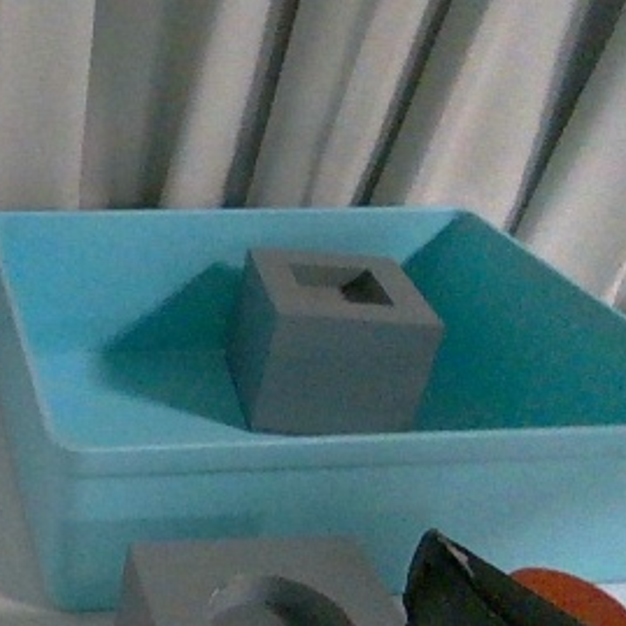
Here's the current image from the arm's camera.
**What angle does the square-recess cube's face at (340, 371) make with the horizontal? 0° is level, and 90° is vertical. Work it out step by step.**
Normal (right, down, forward): (0.17, 0.50, -0.85)
Up: (0.20, -0.87, -0.46)
Result: 89°.

